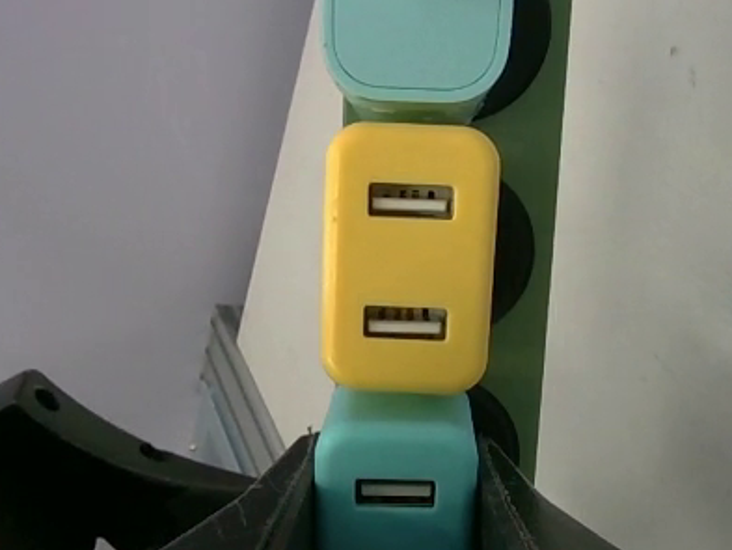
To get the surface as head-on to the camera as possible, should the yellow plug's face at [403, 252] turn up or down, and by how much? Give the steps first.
Normal (right, down, forward): [-0.08, 0.06, -0.99]
Result: turn it up by 2 degrees

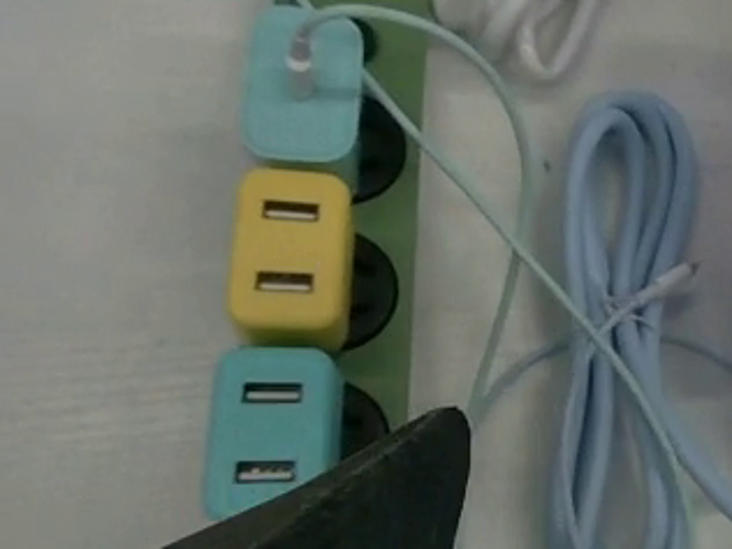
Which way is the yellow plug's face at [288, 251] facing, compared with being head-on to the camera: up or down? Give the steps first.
Normal (right, down, forward): [0.02, -0.23, -0.97]
Result: up

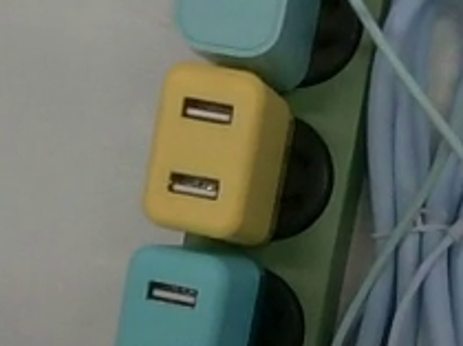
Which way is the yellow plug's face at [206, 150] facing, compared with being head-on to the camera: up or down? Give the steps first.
Normal (right, down, forward): [-0.26, -0.12, -0.96]
Result: up

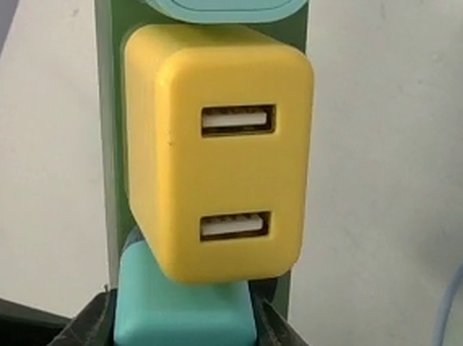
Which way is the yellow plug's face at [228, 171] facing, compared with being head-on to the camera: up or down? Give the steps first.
Normal (right, down, forward): [0.13, 0.24, -0.96]
Result: down

